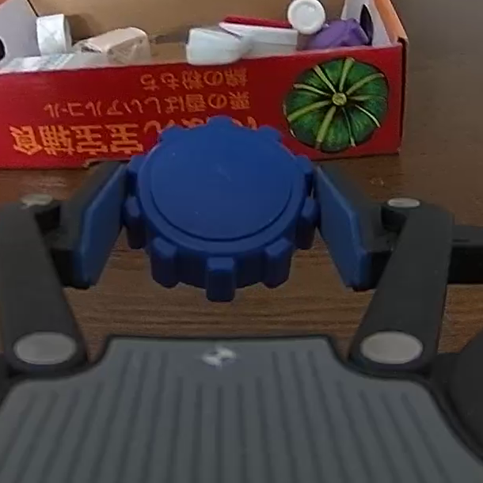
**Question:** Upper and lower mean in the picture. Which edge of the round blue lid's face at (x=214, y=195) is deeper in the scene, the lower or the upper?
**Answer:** Upper.

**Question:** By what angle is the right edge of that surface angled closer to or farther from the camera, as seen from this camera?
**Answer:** Farther by 1 deg.

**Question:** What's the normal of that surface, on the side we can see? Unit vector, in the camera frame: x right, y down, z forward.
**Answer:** [0.04, -0.52, -0.85]

